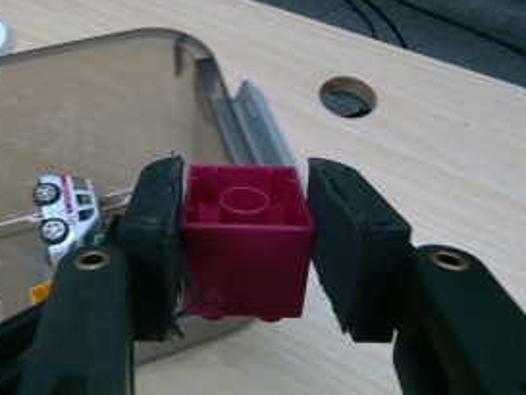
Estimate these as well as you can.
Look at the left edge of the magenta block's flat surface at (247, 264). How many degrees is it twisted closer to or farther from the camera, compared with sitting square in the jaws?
1° farther from the camera
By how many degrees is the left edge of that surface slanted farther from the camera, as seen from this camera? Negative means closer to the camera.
-4
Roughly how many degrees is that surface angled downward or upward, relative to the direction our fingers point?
5° downward
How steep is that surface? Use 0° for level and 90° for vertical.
57°
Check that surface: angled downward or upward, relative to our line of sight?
Downward
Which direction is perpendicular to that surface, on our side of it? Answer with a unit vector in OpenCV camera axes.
x=0.10, y=0.46, z=-0.88
